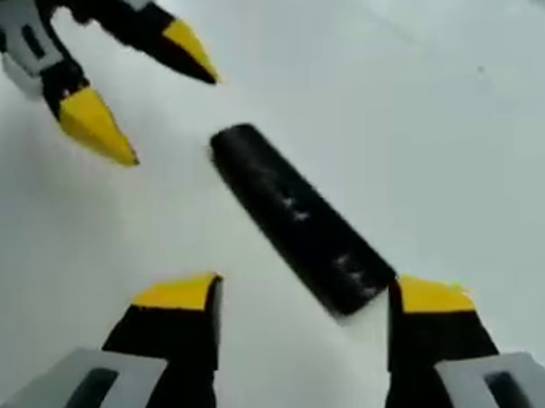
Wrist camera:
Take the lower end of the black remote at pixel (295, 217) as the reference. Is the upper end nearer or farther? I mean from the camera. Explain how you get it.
Ends: upper (224, 128); lower (369, 302)
Axis, lower to upper (right, down, forward): (-0.54, -0.69, 0.48)
Result: Farther.
